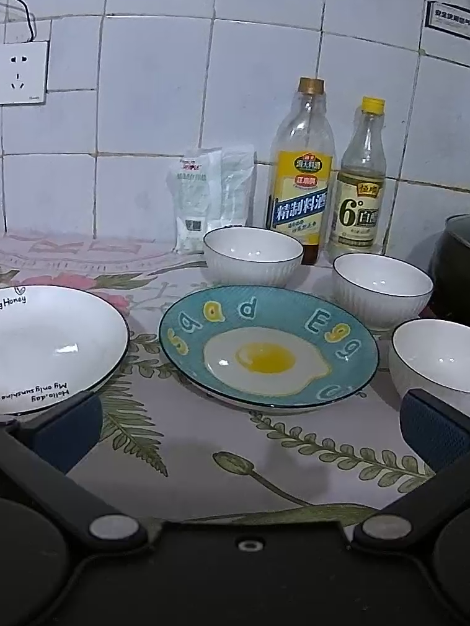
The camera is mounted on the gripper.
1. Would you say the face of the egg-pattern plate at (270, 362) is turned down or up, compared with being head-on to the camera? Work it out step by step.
Normal (right, down, forward): [0.07, -0.88, -0.46]
Result: up
